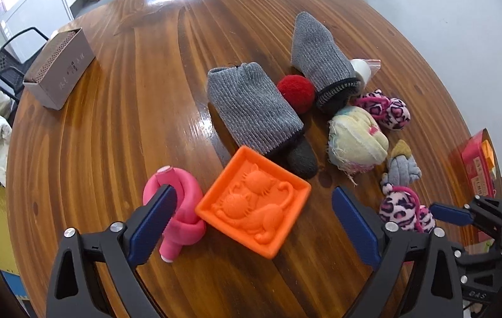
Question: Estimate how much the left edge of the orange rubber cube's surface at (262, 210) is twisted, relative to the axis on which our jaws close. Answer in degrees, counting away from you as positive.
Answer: -7

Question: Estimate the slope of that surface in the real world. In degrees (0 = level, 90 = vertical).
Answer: 1°.

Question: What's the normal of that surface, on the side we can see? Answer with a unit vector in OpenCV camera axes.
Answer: [0.13, -0.35, -0.93]

